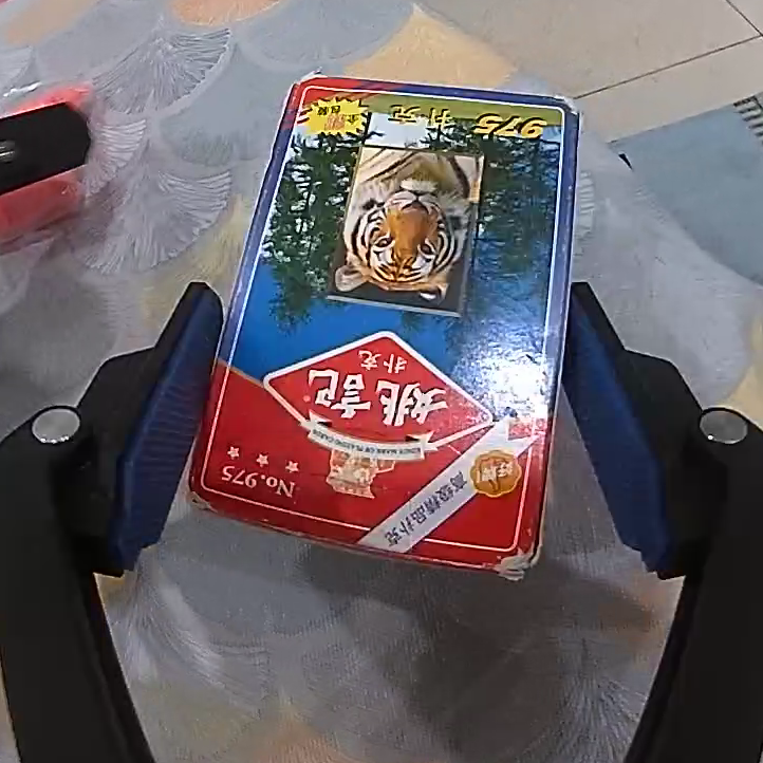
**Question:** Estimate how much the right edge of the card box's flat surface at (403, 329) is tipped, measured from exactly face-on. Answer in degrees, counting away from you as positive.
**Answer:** -8

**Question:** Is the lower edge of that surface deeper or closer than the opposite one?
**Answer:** closer

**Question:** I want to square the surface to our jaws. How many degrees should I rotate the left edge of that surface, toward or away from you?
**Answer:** turn it toward me by 8 degrees

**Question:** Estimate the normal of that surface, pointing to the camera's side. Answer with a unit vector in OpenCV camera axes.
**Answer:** (-0.16, -0.16, -0.97)

